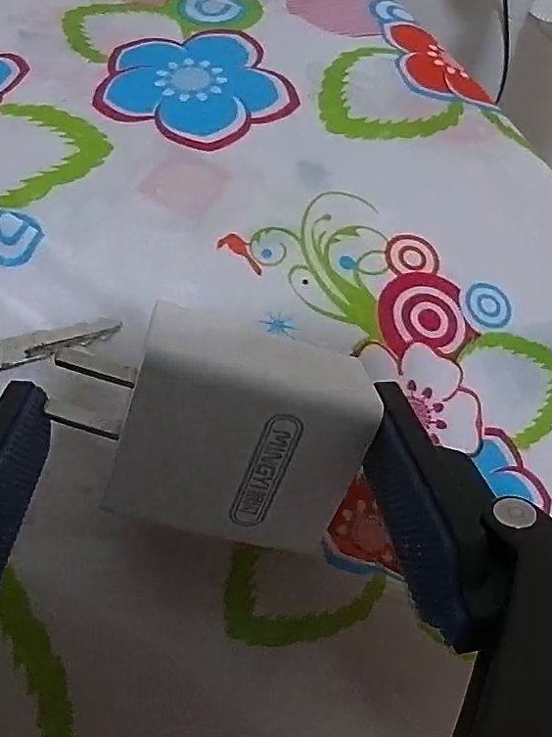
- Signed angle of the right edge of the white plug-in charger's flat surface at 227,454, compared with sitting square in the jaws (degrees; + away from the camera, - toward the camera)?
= -1
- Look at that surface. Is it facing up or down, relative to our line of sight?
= down
